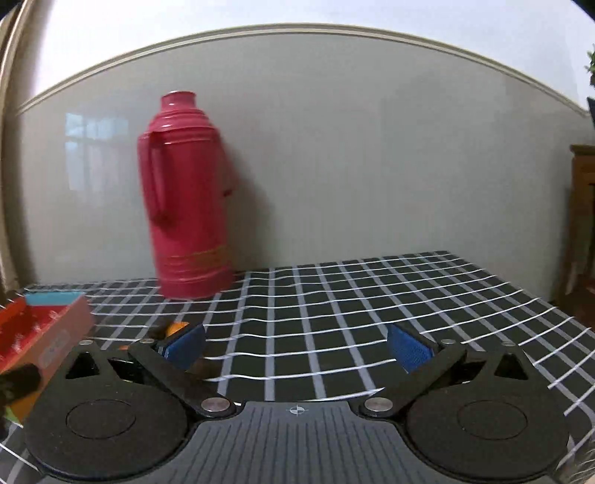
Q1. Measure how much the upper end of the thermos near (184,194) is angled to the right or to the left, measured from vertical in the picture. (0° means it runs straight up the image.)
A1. Left by 5 degrees

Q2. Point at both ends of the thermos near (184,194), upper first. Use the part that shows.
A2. (180,90) and (198,299)

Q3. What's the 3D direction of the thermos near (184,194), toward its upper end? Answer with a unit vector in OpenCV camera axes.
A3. [-0.04, -0.97, -0.23]

